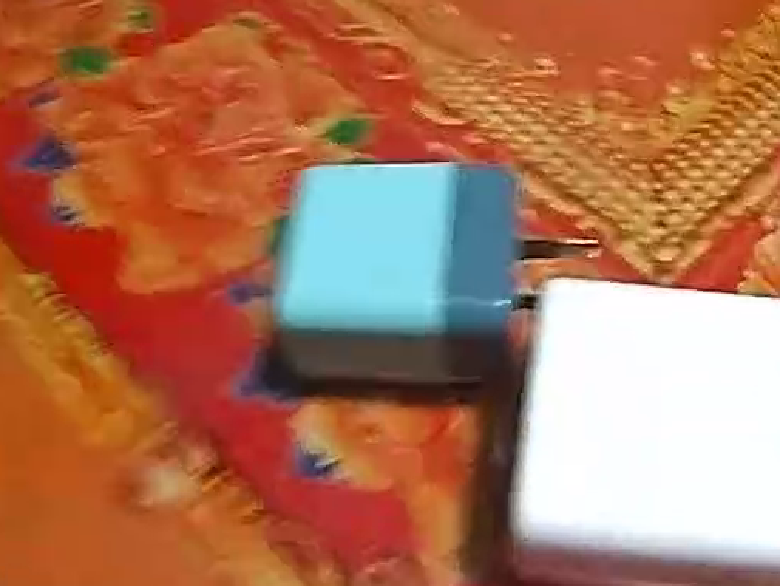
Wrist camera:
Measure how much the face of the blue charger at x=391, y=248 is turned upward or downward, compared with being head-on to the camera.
upward by 37°
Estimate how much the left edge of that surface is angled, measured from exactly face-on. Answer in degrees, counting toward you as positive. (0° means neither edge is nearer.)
-10
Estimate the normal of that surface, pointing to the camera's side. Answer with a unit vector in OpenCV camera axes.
(-0.14, -0.56, -0.82)
